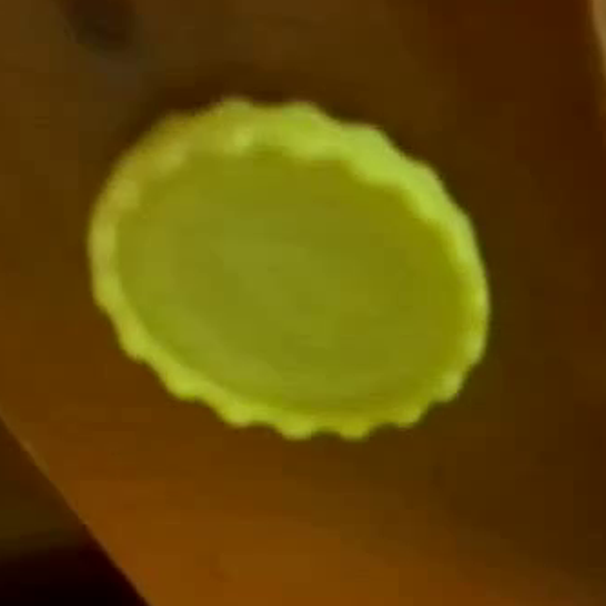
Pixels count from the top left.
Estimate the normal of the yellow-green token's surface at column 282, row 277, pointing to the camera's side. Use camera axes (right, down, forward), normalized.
x=-0.11, y=0.59, z=-0.80
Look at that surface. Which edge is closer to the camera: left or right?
right
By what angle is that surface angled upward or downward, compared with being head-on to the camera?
down by 36°
